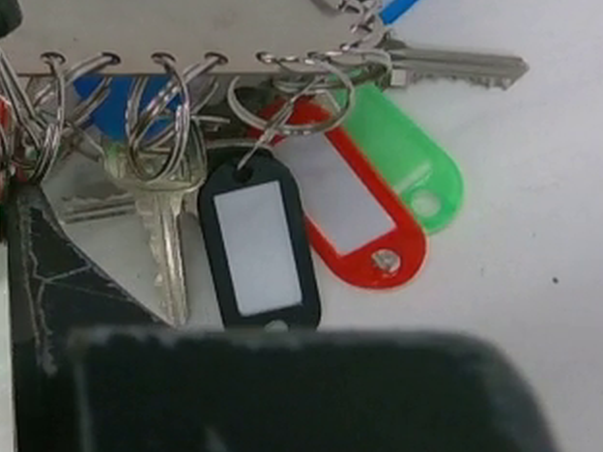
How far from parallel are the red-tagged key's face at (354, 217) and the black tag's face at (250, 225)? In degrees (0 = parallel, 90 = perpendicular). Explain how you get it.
Normal (right, down, forward): [0.22, -0.03, -0.97]
Other normal: [0.32, 0.19, -0.93]
Result: 14°
